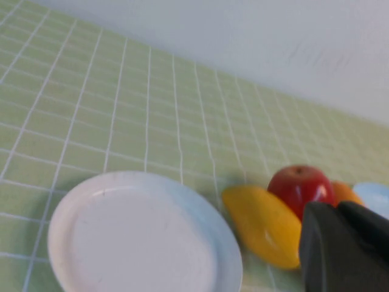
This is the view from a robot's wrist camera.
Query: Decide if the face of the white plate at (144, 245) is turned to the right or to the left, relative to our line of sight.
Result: right
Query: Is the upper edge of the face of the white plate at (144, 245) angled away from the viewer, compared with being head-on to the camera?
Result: yes
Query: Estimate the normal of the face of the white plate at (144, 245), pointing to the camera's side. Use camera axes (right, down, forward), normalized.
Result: [0.37, -0.72, -0.58]
